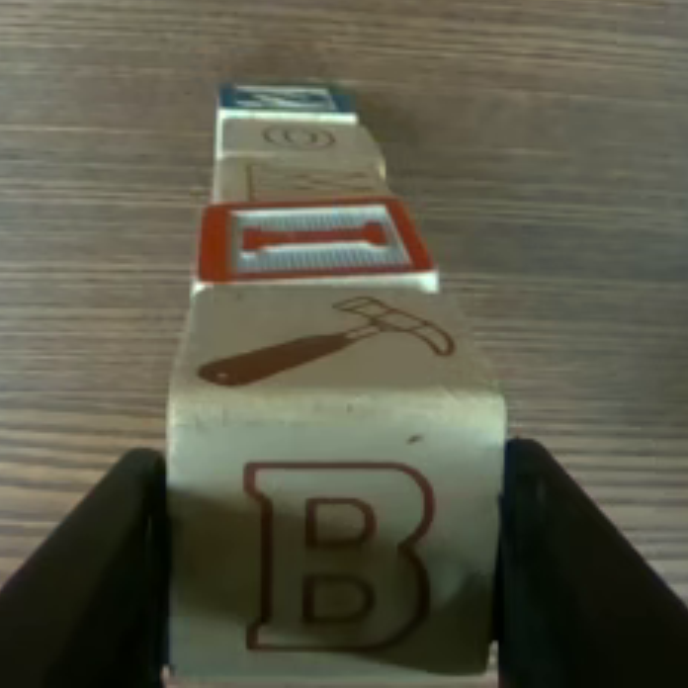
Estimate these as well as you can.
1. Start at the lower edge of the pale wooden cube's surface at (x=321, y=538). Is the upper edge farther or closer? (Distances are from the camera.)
Closer.
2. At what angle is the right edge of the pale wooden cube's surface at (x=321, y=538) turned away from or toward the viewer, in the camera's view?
3 deg away from the viewer.
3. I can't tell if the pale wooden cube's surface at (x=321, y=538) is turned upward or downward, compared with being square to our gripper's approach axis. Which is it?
Upward.
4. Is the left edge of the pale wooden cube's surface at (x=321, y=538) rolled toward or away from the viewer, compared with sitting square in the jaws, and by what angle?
3 deg toward the viewer.
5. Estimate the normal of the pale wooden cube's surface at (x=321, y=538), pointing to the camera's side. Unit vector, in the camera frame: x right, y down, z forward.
x=0.07, y=0.30, z=-0.95
